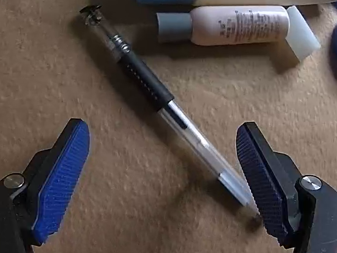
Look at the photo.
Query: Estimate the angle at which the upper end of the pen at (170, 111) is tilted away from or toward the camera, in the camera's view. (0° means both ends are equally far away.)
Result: toward the camera by 4 deg
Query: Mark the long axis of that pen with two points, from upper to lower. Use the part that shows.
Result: (85, 6) and (259, 211)
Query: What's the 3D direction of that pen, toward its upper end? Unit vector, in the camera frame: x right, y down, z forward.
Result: (-0.64, -0.76, -0.09)
